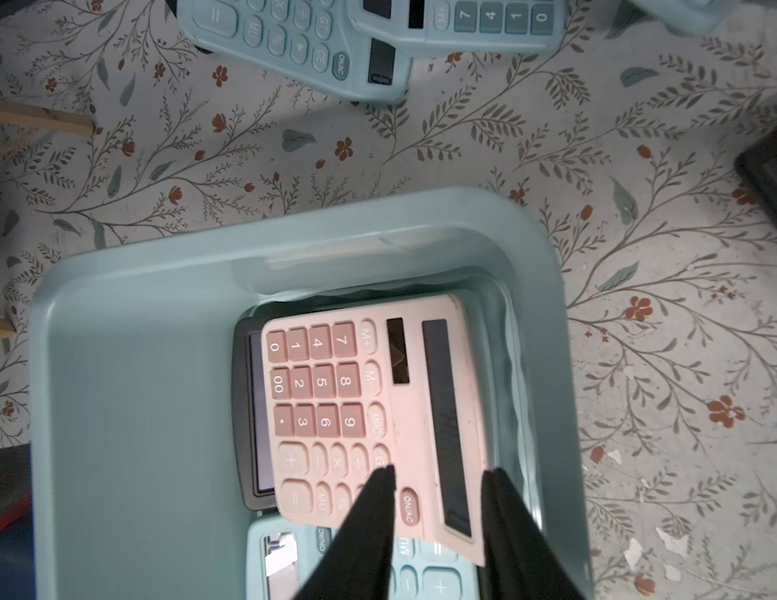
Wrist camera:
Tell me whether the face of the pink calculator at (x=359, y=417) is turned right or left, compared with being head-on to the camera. Left
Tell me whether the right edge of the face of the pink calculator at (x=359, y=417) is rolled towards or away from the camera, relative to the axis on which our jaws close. Towards the camera
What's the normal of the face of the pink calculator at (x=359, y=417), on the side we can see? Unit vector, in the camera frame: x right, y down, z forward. [-0.49, 0.00, -0.87]
